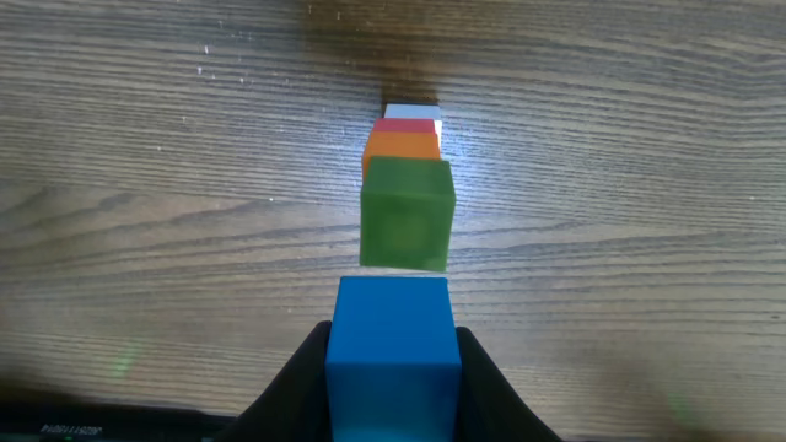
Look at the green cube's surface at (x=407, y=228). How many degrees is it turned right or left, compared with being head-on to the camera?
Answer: 3 degrees left
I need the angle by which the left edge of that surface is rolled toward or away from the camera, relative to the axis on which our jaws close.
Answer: 3 degrees away
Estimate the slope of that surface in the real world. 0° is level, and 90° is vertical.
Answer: 4 degrees
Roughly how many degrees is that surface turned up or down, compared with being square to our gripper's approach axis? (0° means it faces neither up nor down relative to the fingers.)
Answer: 3 degrees up
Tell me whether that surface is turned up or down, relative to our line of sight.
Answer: Down
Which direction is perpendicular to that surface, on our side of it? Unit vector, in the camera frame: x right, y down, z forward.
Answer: (-0.07, 0.42, -0.90)
